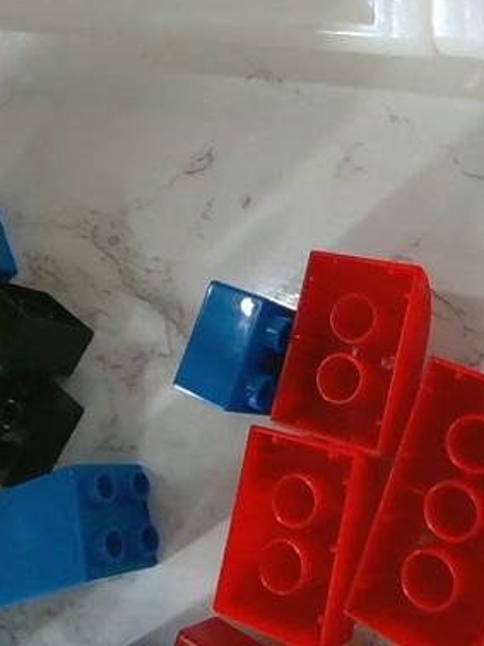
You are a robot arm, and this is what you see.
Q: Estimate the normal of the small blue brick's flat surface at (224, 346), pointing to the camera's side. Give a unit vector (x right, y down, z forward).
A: [-0.49, -0.19, -0.85]
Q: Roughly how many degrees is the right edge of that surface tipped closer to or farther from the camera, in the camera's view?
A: 31 degrees closer to the camera
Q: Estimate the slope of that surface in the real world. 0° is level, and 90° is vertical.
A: 2 degrees
